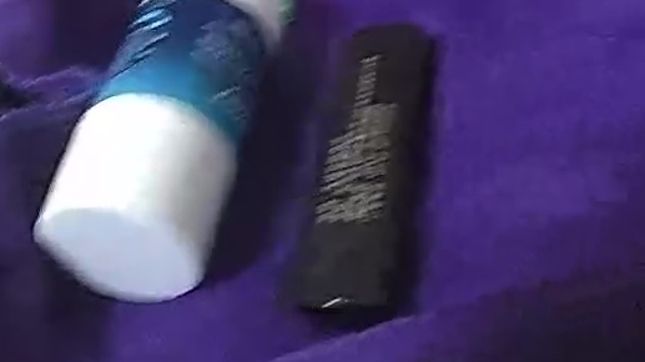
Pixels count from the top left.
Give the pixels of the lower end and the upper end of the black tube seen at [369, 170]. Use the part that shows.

[343, 319] and [399, 22]

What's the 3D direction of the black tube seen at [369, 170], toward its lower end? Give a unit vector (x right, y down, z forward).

[-0.17, 0.77, -0.61]

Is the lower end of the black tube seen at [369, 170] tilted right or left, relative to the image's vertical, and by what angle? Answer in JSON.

{"direction": "left", "degrees": 11}

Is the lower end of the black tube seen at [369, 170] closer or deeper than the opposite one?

Closer.

